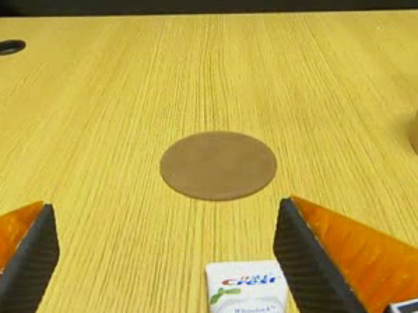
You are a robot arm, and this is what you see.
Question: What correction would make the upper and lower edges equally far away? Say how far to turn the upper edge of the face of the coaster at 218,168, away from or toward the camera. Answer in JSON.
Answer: {"turn": "toward", "degrees": 49}

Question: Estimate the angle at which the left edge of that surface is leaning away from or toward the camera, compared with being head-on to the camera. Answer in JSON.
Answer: {"direction": "none", "degrees": 0}

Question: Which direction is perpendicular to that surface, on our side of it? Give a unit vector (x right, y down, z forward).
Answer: (-0.01, -0.78, -0.63)

